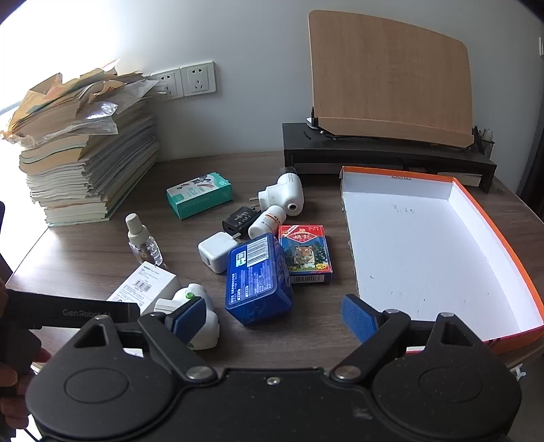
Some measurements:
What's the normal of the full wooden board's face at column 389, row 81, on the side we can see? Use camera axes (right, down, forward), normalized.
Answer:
x=-0.04, y=0.35, z=-0.94
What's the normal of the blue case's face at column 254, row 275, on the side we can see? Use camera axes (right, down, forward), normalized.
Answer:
x=-0.46, y=-0.71, z=-0.54
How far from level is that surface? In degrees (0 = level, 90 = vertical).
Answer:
24°
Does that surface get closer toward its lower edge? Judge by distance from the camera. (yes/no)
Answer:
Yes
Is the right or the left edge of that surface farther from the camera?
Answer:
Left
